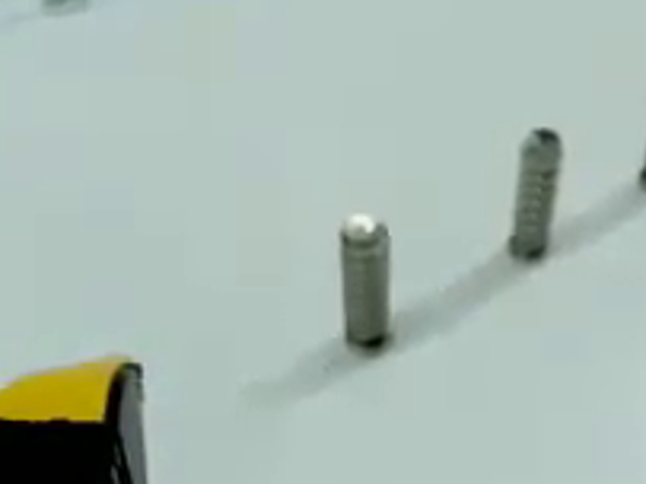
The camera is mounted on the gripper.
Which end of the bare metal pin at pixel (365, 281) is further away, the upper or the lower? the lower end
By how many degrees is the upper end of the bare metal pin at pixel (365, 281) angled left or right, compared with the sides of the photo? left by 1 degree
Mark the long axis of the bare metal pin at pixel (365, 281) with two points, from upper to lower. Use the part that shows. (364, 214) and (367, 348)
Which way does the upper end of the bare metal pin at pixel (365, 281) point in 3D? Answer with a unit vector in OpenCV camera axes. x=-0.04, y=-0.71, z=-0.70
